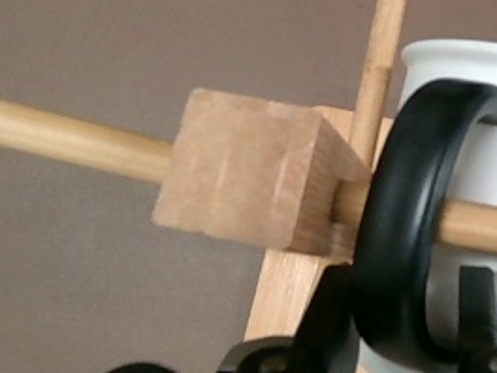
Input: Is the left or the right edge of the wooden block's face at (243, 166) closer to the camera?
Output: right
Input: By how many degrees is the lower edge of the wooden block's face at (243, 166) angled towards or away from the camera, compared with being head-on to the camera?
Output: towards by 5 degrees
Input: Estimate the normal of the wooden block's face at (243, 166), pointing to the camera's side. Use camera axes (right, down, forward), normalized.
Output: (-0.26, -0.06, -0.96)
